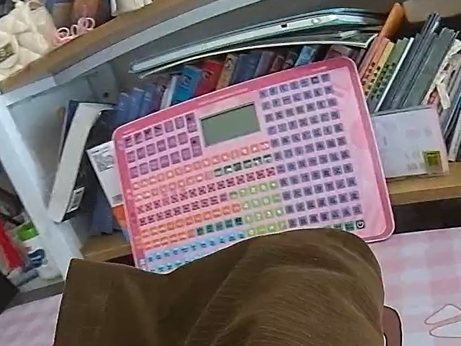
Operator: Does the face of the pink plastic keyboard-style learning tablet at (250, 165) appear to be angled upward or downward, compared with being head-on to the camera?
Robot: up
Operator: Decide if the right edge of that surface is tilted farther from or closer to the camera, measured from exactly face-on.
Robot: closer
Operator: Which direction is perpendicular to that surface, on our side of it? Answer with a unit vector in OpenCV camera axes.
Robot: (-0.36, -0.14, -0.92)
